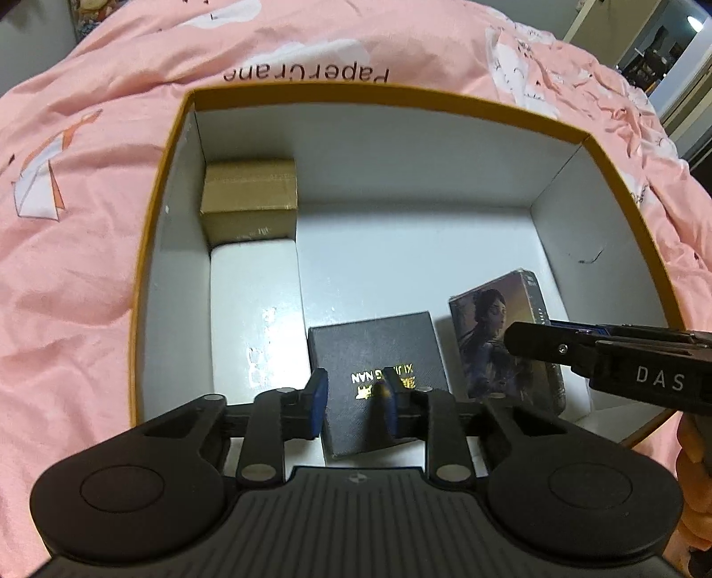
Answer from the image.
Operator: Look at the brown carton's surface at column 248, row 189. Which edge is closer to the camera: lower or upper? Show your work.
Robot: Normal (right, down, forward): [0.21, -0.37, -0.91]
Result: The lower edge.
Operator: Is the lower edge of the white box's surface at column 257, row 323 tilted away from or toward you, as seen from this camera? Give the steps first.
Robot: Normal (right, down, forward): [0.11, -0.38, -0.92]
Result: Toward me.
